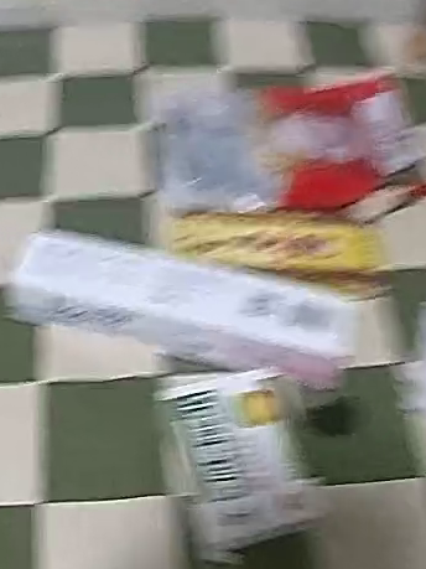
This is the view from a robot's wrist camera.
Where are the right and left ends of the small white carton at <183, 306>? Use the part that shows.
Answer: <354, 349> and <11, 266>
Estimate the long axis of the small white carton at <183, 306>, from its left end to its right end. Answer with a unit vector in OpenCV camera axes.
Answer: x=0.97, y=0.23, z=-0.11
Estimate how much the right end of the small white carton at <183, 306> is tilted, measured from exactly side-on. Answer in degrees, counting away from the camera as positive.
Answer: -8
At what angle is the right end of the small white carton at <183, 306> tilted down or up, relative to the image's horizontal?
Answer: down by 14 deg
